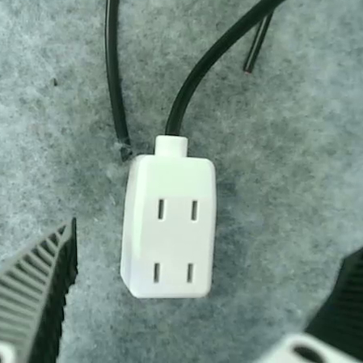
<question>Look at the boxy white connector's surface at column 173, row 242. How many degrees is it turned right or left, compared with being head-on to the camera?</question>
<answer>right by 14°</answer>
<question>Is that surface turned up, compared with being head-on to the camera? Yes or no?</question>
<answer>no</answer>
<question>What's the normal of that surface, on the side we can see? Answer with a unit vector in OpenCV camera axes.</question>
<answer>(0.25, 0.09, -0.96)</answer>
